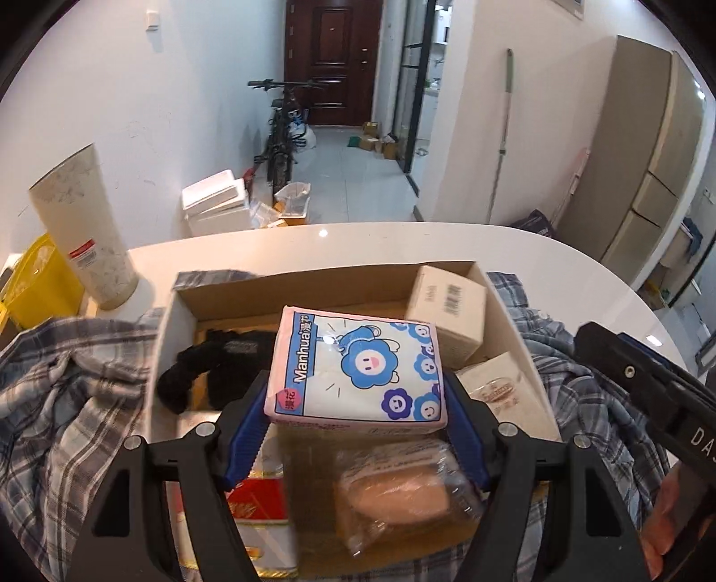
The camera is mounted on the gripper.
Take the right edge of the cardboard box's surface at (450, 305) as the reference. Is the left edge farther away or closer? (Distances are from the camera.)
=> closer
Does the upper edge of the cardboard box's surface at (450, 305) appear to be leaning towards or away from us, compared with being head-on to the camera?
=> away
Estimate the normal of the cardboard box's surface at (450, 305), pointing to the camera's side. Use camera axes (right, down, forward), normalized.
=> x=0.09, y=-0.60, z=-0.79
